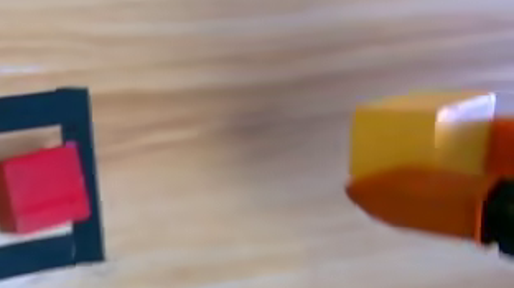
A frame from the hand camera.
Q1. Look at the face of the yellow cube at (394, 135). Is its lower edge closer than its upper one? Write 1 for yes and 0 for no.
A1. 0

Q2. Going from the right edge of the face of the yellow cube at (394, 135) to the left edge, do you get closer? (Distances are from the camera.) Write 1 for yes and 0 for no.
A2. 0

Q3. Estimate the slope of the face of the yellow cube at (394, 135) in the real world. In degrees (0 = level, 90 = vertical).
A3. 81 degrees

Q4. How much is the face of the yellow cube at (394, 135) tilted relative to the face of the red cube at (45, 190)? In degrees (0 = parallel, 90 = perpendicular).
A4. 88 degrees

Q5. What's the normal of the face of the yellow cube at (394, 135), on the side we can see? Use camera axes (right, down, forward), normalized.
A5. (-0.69, 0.15, -0.71)

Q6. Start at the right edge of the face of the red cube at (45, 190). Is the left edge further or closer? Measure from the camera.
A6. closer

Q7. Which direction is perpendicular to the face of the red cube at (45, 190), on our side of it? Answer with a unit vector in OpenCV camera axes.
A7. (0.68, -0.05, -0.73)

